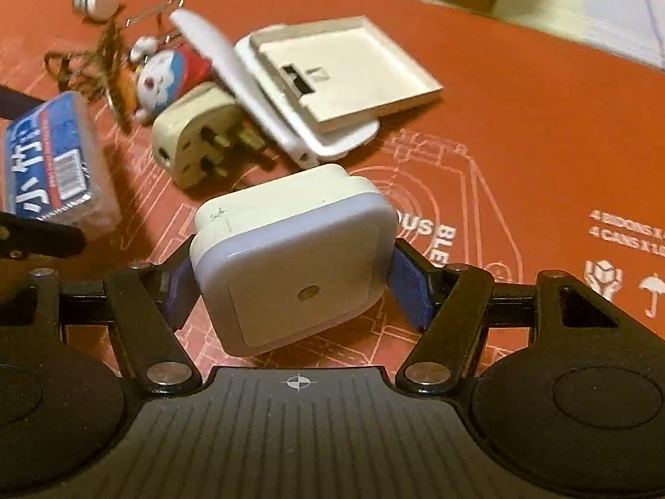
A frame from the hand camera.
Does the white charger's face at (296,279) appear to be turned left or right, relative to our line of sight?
Right

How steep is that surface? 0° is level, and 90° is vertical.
72°

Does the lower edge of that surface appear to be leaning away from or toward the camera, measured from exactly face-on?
Away

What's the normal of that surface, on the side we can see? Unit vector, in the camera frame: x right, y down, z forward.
x=0.41, y=0.68, z=-0.61

